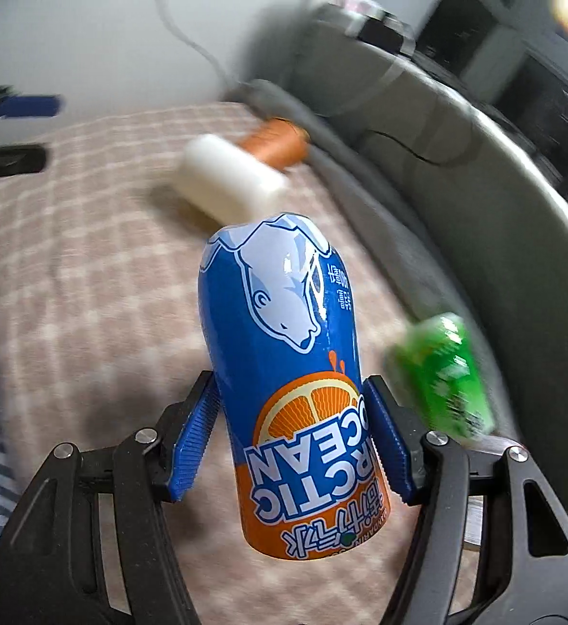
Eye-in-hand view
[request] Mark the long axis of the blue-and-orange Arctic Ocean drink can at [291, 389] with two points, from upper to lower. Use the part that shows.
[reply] [262, 217] and [322, 557]
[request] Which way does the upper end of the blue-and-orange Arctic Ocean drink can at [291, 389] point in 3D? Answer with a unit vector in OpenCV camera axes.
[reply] [-0.17, -0.95, 0.25]
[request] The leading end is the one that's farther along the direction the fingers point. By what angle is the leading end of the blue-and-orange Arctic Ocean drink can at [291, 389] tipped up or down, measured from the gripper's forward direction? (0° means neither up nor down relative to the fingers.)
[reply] up by 59°
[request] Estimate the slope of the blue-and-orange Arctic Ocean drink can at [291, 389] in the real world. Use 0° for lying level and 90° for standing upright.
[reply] 10°
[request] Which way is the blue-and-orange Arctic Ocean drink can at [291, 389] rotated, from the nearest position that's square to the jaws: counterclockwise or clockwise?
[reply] counterclockwise
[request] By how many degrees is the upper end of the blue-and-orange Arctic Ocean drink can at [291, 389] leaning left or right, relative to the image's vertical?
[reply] left by 10°
